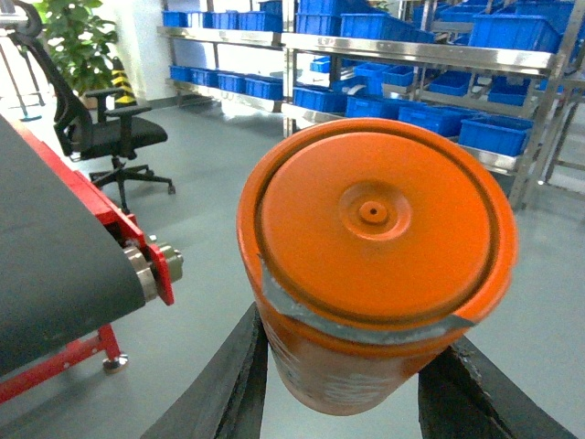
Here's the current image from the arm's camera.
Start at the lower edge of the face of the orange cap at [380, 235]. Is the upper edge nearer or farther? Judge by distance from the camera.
farther
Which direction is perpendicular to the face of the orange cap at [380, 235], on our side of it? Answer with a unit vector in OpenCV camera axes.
x=-0.01, y=-0.25, z=-0.97
